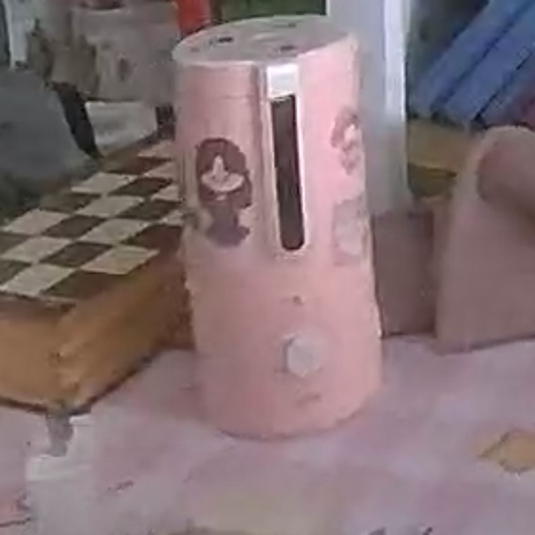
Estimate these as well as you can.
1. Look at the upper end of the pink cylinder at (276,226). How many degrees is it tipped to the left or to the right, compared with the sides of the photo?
2° left
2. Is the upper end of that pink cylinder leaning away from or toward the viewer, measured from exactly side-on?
toward
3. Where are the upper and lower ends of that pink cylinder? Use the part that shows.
(273,18) and (290,435)
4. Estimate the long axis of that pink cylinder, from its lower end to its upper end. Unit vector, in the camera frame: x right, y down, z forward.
[-0.07, -0.93, -0.36]
